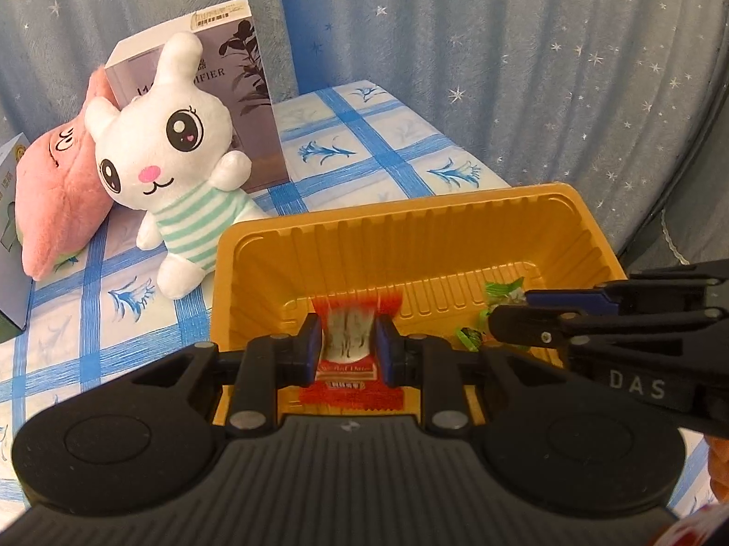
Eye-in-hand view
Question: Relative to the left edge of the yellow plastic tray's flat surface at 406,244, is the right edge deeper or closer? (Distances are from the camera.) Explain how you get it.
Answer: Normal (right, down, forward): [0.15, 0.68, -0.72]
Result: deeper

